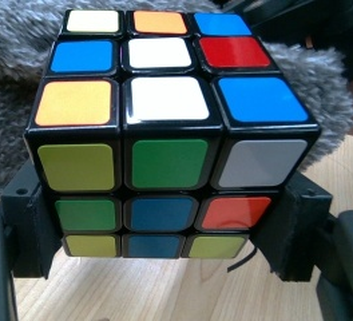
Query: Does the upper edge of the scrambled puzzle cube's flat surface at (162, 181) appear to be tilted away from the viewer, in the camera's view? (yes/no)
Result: No.
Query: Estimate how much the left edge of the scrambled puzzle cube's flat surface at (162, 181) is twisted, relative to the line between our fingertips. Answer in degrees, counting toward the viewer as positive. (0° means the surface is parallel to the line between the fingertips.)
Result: 0
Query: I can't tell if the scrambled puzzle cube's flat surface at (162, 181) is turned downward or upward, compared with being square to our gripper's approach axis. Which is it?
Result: Down.
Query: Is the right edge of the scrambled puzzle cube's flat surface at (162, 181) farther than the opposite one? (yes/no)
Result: Yes.
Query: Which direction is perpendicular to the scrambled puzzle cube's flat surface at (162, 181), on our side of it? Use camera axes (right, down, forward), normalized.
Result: [0.13, 0.70, -0.70]
